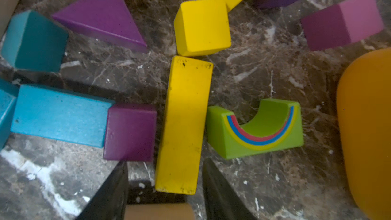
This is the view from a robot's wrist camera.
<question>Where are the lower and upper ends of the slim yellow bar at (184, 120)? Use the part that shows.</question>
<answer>(174, 195) and (193, 57)</answer>
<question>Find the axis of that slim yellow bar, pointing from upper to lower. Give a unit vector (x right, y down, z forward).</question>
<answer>x=-0.16, y=0.98, z=0.13</answer>
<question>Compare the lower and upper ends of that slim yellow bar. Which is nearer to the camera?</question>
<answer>Upper.</answer>
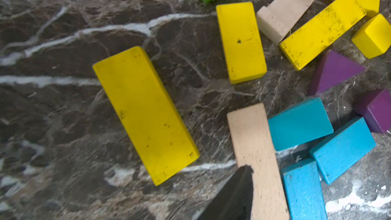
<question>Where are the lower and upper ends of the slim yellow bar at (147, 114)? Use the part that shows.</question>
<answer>(176, 173) and (117, 53)</answer>
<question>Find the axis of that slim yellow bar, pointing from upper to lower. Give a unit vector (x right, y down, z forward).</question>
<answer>x=0.46, y=0.89, z=-0.07</answer>
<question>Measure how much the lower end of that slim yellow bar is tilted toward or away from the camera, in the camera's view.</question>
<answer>Toward by 8°.</answer>
